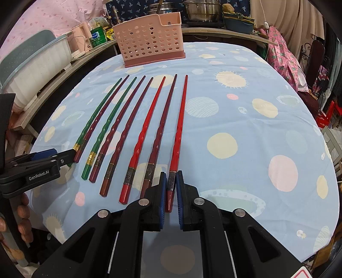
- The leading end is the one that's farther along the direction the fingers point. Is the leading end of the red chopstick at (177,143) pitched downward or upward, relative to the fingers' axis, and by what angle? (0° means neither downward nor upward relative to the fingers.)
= up by 42 deg
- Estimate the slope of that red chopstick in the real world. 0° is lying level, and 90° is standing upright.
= 0 deg
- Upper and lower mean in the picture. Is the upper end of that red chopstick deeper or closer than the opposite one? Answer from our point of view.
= deeper
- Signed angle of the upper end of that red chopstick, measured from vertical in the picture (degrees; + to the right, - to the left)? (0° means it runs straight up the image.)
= 8
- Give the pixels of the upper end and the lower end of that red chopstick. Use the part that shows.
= (187,74) and (166,212)
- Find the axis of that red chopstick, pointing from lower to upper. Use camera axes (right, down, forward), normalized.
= x=0.15, y=-0.80, z=0.58
